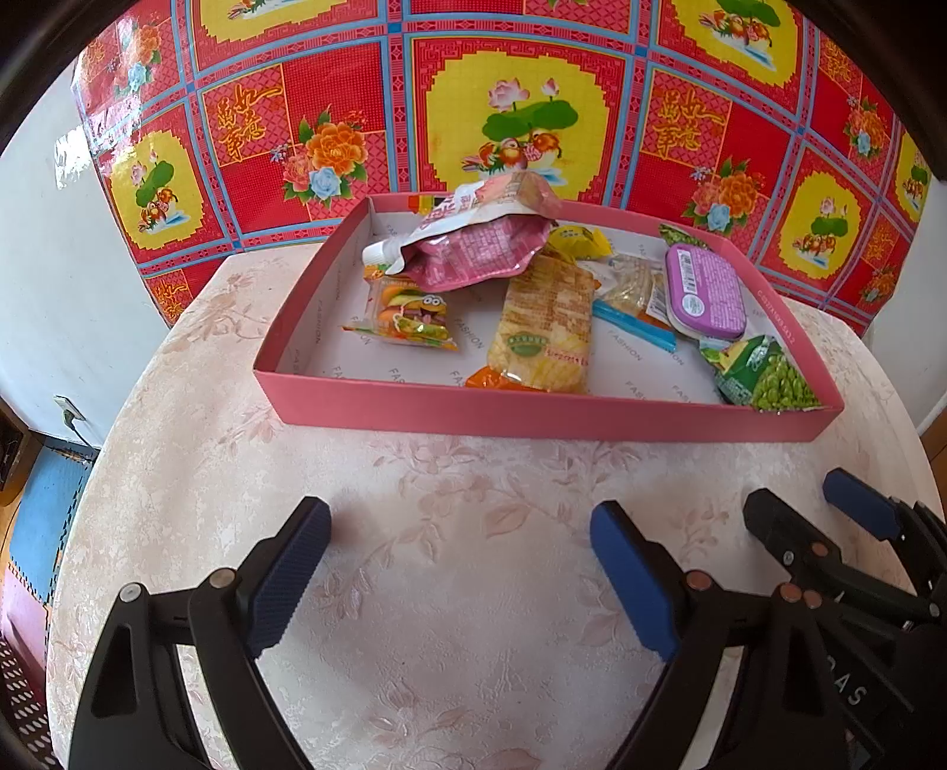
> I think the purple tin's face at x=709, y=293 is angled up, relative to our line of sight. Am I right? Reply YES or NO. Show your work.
Normal (right, down, forward): (-0.11, -0.38, -0.92)
Result: YES
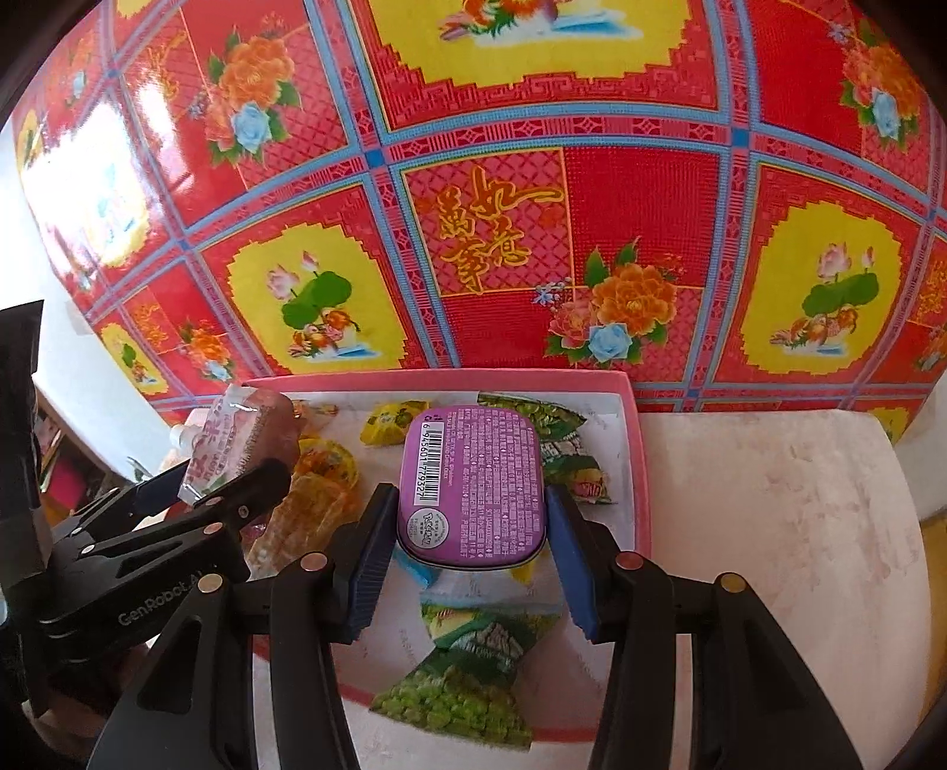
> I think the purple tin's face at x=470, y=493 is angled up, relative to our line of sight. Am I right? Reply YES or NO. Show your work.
Normal (right, down, forward): (0.01, -0.62, -0.78)
Result: YES
